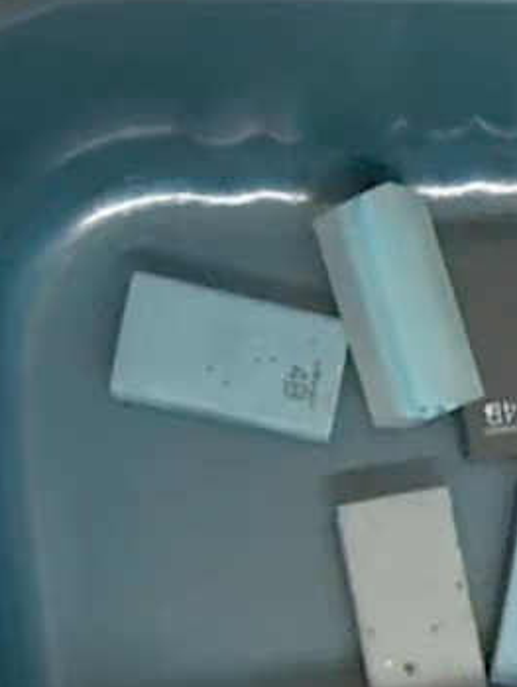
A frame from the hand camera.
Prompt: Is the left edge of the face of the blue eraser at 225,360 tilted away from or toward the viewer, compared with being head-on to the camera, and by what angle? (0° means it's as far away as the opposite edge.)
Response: 3° away from the viewer

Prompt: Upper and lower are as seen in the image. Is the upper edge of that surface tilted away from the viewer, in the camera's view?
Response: yes

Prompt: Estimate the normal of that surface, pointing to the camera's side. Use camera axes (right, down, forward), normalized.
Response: x=-0.03, y=-0.24, z=-0.97

